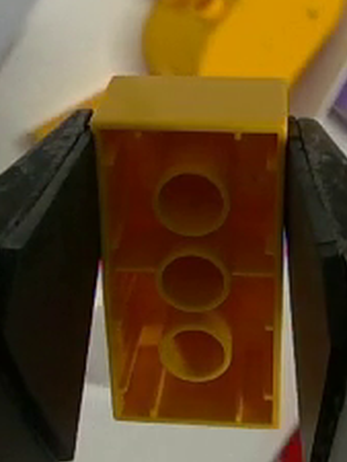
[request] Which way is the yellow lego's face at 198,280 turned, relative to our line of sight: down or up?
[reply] Down.
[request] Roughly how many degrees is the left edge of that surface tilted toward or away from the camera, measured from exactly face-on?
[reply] 6° away from the camera.
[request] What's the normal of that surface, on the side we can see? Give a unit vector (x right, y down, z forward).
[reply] (-0.10, 0.55, -0.83)
